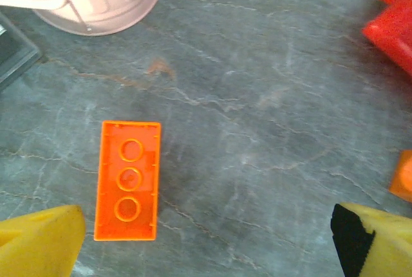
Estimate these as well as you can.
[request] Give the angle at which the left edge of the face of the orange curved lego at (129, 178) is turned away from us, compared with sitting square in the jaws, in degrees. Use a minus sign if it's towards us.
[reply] -12
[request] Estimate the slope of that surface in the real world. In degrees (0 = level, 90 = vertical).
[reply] 4 degrees
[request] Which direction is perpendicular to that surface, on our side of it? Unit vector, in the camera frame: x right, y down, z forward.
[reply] [0.20, -0.09, -0.98]
